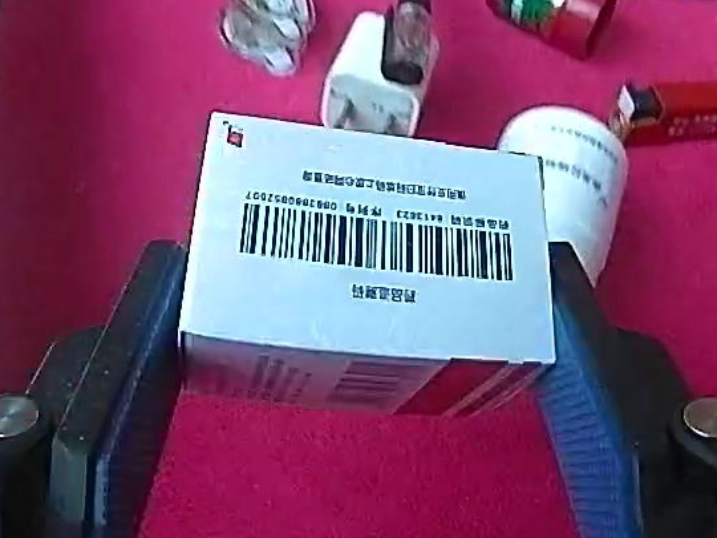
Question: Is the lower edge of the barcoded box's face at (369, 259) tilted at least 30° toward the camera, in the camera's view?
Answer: no

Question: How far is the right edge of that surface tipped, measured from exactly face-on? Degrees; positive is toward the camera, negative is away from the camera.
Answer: -13

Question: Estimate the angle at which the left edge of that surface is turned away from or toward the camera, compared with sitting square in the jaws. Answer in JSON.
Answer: {"direction": "toward", "degrees": 10}

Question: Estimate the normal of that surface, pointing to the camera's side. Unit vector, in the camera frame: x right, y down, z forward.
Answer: (0.20, -0.28, -0.94)

